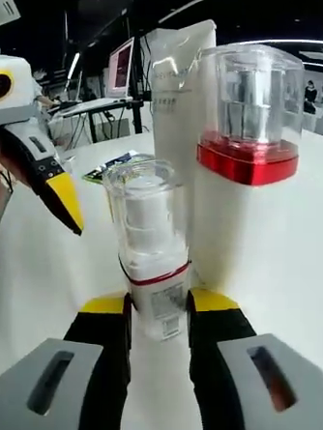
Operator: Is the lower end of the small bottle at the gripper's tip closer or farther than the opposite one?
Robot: farther
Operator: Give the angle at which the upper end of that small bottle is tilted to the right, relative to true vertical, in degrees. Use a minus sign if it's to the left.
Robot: 0
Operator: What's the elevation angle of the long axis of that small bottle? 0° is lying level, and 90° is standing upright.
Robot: 85°
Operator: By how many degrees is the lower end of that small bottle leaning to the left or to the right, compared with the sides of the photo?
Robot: right by 7°
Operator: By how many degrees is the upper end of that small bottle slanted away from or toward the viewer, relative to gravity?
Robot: away by 5°
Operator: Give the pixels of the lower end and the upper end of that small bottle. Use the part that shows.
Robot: (164, 339) and (142, 160)
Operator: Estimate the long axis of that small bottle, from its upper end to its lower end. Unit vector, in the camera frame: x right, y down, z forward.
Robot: x=0.07, y=0.87, z=0.48
